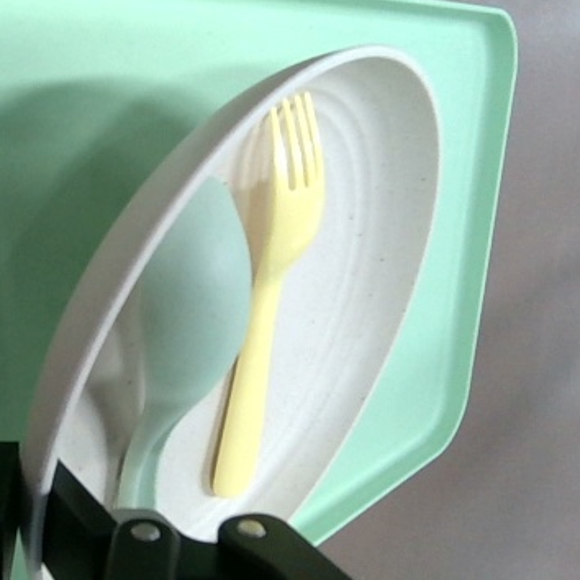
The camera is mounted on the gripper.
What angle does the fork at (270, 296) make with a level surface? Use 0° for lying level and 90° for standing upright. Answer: 11°
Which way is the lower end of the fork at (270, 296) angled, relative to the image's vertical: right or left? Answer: Left
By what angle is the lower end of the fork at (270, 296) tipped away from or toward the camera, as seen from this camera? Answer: Away from the camera by 27°
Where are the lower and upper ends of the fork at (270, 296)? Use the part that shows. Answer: (225, 497) and (315, 93)
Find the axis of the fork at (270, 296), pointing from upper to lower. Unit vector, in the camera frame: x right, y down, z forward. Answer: (-0.20, 0.90, 0.39)
